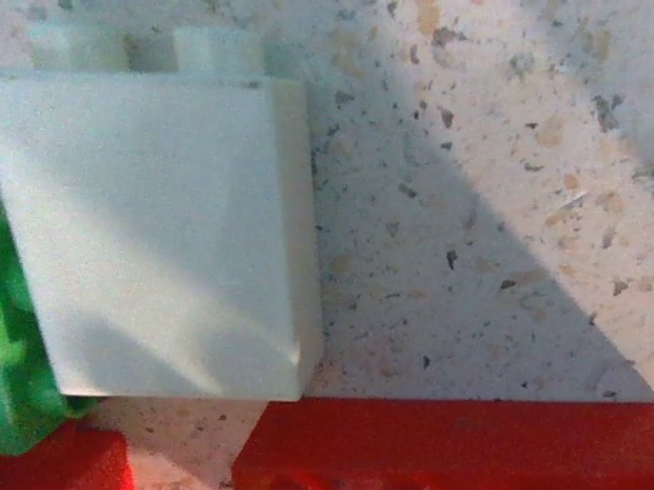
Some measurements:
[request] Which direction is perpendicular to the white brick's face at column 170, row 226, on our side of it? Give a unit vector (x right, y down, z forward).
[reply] (-0.19, 0.24, -0.95)
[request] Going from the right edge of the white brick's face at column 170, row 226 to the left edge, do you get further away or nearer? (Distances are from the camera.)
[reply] Further away
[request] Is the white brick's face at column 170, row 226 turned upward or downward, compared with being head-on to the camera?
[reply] Downward
